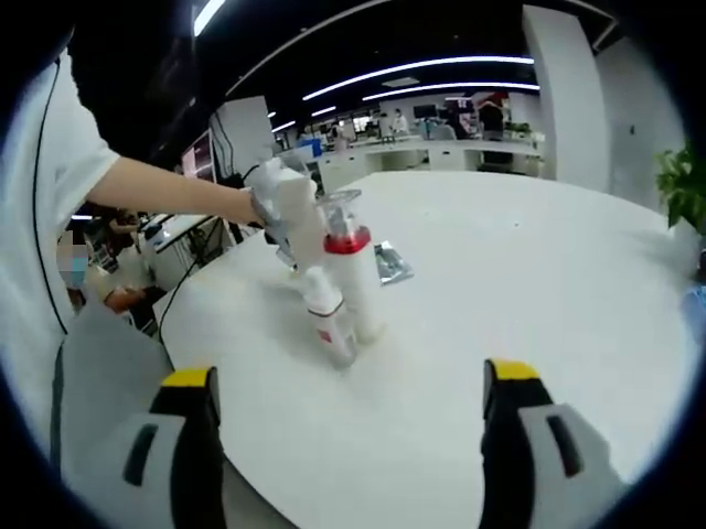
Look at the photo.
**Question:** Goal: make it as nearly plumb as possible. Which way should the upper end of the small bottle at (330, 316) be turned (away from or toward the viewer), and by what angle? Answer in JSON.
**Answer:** {"turn": "toward", "degrees": 7}

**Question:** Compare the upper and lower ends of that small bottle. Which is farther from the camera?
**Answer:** lower

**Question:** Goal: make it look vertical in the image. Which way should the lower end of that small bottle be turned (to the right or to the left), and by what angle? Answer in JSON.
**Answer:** {"turn": "left", "degrees": 23}

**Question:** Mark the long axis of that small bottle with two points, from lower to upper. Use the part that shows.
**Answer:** (351, 365) and (310, 267)

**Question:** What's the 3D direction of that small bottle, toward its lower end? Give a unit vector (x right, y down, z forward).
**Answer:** x=0.26, y=0.87, z=0.41

